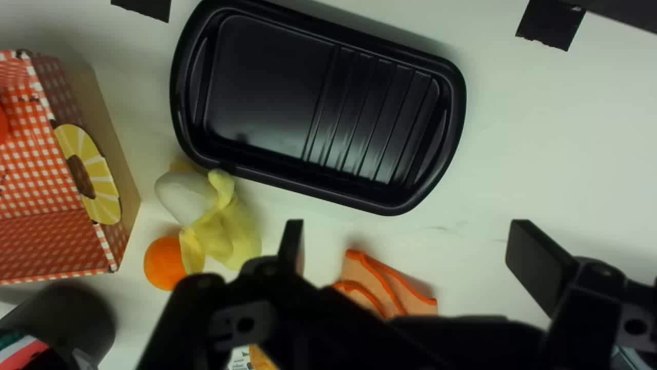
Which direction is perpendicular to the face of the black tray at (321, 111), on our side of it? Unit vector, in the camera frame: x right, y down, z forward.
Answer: [-0.02, 0.41, -0.91]
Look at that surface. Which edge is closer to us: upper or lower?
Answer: The upper edge
